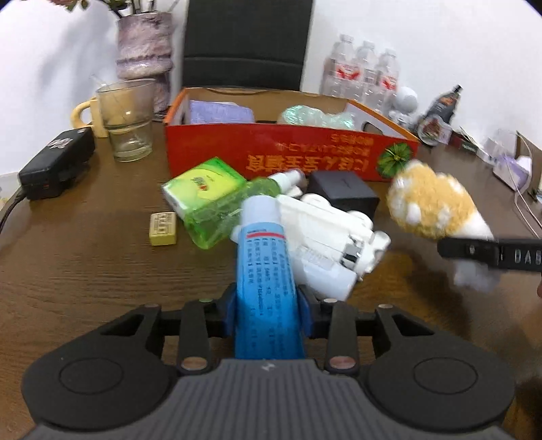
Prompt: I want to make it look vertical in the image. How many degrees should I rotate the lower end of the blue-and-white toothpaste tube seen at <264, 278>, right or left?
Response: Turn it 6° left

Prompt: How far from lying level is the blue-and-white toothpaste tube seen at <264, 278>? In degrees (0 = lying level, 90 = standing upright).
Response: 6°

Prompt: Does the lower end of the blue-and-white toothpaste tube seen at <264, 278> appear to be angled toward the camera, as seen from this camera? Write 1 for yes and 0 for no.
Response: 1

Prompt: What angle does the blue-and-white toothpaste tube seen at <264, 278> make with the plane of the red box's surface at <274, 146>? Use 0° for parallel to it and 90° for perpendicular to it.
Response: 84°

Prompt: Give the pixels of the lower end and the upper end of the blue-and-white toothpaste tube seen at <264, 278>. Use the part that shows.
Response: <273, 361> and <256, 195>

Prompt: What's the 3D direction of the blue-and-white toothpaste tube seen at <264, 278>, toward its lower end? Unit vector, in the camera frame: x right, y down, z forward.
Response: x=0.10, y=0.71, z=-0.70

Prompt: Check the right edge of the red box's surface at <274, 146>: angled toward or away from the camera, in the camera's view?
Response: Away

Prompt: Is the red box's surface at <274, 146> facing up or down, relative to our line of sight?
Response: Down

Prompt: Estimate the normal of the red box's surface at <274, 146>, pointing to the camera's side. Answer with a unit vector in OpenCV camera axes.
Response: x=0.20, y=0.67, z=-0.71

